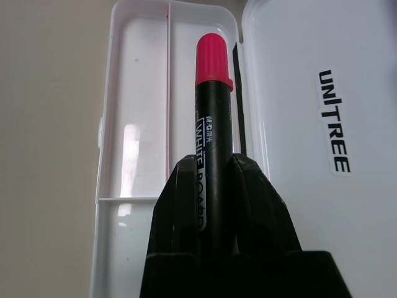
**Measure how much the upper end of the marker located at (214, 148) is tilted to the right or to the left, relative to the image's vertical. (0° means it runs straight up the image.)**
1° to the left

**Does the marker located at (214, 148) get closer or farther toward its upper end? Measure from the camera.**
farther

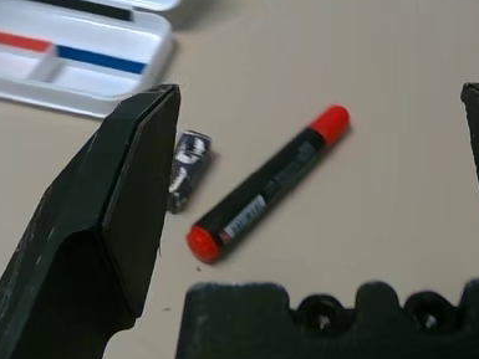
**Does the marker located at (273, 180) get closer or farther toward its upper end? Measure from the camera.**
farther

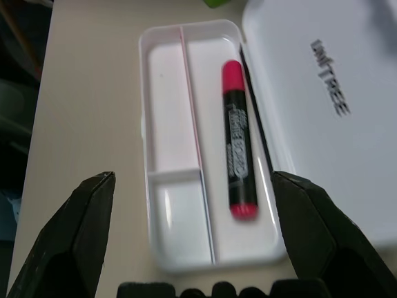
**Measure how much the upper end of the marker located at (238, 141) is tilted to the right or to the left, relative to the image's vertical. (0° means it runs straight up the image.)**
4° to the left

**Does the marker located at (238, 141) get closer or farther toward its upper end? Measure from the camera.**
farther

